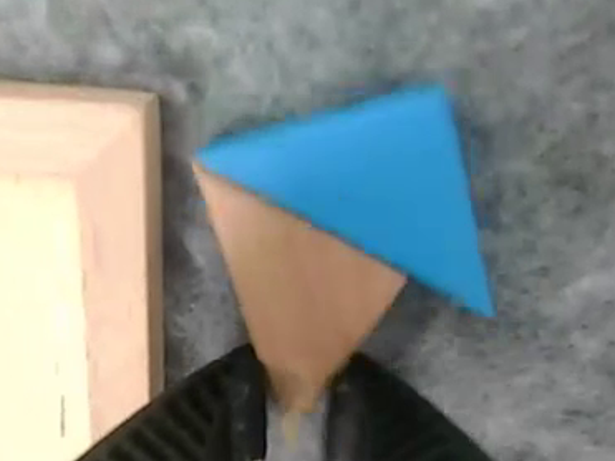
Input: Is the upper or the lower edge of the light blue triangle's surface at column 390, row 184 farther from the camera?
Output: lower
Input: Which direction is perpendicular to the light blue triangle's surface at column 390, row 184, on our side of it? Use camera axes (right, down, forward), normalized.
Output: x=-0.03, y=0.39, z=-0.92
